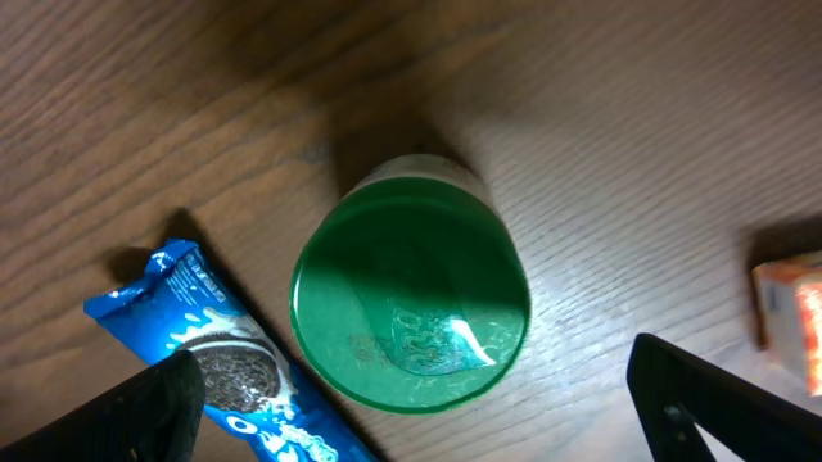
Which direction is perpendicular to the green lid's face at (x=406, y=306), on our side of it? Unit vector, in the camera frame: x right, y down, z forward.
x=-0.07, y=0.25, z=-0.97
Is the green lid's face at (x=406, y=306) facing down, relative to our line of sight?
Yes.
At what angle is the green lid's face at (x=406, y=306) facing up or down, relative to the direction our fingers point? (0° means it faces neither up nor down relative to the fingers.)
10° up.
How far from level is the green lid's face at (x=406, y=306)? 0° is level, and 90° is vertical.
2°.
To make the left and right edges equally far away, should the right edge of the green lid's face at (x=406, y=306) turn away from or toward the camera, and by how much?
Turn it 5° away from the camera.
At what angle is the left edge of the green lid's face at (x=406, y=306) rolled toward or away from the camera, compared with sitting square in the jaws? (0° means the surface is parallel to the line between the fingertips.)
4° away.
